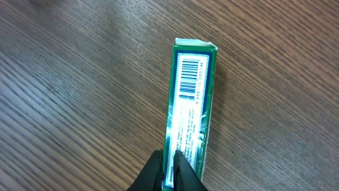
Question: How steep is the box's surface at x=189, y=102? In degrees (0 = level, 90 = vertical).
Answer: 4 degrees

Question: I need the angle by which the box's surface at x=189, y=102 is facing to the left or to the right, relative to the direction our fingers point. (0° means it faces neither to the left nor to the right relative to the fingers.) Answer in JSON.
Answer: {"direction": "left", "degrees": 6}

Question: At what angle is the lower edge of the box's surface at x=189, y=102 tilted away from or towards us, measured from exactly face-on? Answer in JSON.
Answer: {"direction": "away", "degrees": 5}

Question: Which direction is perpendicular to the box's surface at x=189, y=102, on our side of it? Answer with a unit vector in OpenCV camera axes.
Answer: [-0.09, 0.04, -0.99]

